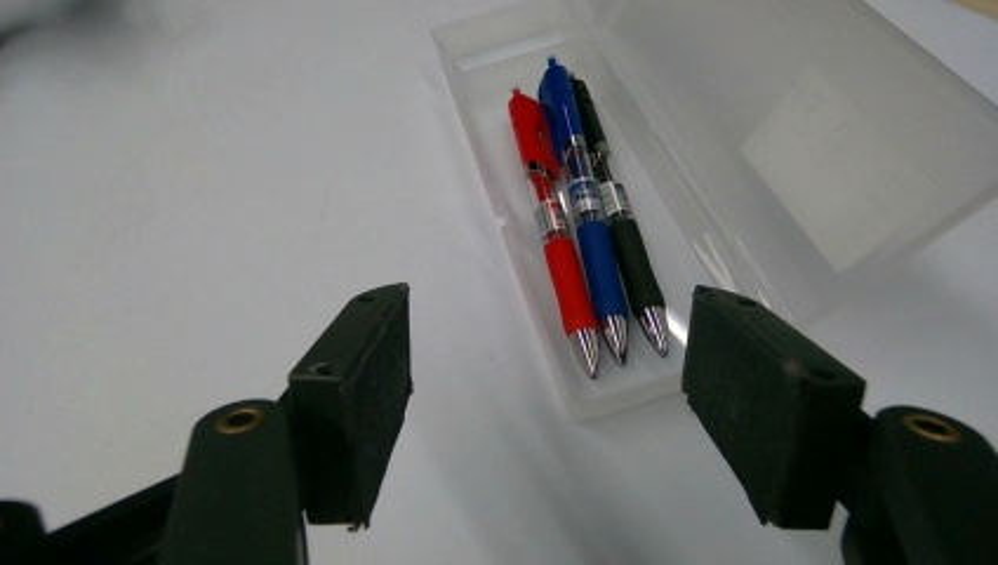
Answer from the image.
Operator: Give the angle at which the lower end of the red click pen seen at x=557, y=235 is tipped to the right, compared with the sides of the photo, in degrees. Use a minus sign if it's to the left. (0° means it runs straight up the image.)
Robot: 14
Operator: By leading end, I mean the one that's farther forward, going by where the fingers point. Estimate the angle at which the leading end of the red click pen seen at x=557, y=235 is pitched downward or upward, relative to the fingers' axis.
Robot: 40° upward
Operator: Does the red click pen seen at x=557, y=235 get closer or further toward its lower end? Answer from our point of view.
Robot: closer
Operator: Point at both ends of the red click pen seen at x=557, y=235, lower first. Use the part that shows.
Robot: x=592, y=378 and x=520, y=88
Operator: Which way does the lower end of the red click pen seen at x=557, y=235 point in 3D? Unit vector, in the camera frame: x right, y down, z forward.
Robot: (0.14, 0.84, -0.52)
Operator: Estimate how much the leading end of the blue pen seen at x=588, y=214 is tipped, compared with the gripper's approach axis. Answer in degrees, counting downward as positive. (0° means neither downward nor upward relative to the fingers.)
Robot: -44
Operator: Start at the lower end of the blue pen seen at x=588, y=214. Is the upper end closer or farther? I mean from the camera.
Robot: farther
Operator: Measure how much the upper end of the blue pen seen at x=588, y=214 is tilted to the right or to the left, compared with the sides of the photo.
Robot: 14° to the left
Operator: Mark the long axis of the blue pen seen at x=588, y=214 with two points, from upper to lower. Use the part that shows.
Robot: x=548, y=58 and x=625, y=363
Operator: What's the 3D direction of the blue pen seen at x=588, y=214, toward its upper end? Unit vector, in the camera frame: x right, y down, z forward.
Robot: (-0.12, -0.87, 0.47)
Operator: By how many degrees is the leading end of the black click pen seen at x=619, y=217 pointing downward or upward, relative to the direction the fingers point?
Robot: 40° upward
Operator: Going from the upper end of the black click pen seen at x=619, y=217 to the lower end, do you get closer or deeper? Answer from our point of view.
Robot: closer
